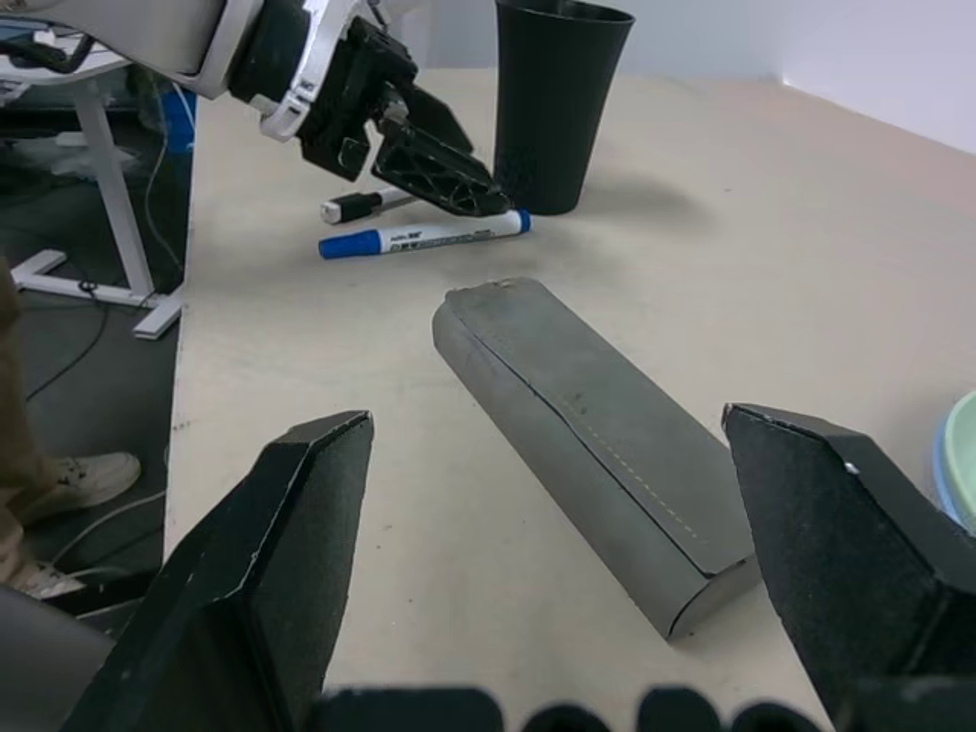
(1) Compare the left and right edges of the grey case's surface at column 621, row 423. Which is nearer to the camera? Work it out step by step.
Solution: Normal (right, down, forward): x=0.13, y=-0.81, z=-0.57
Result: the left edge
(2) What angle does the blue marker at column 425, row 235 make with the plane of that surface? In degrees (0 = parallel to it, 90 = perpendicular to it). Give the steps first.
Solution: Ends: left column 319, row 249; right column 530, row 222
Axis, right to left (right, down, forward): x=-0.84, y=0.22, z=-0.49
Other normal: x=0.13, y=-0.81, z=-0.57
Result: 0 degrees
